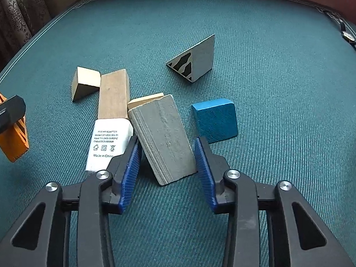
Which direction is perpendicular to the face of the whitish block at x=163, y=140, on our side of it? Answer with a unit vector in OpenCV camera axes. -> (0.27, 0.22, -0.94)
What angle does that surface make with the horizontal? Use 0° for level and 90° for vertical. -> 44°.
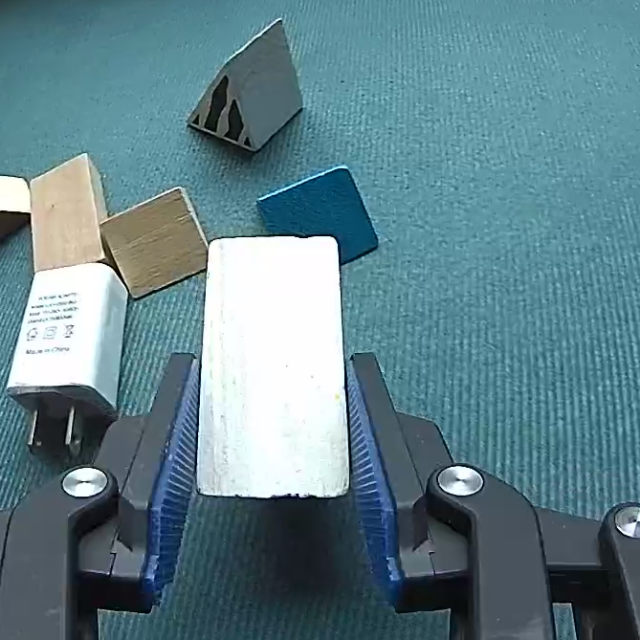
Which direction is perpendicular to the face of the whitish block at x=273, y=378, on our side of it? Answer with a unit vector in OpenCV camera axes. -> (-0.01, -0.36, -0.93)
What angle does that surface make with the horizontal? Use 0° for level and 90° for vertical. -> 14°.
